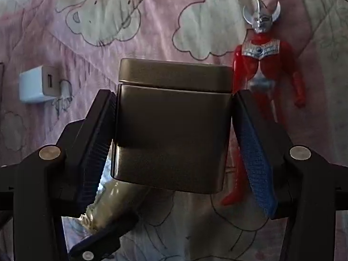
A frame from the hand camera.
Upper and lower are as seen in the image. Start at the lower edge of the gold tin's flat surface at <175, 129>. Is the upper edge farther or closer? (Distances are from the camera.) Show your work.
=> Normal (right, down, forward): (-0.12, 0.21, -0.97)
Result: Closer
